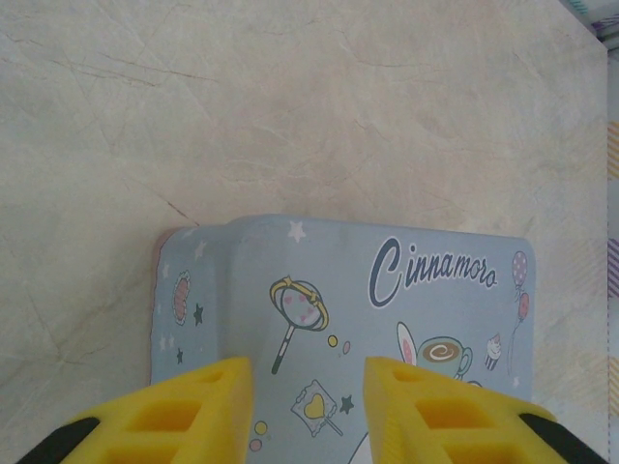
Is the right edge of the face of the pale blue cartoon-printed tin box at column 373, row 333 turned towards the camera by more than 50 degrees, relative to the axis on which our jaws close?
No
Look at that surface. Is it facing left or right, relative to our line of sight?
Right
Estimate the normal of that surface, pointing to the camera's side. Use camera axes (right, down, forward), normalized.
x=0.59, y=0.00, z=-0.81
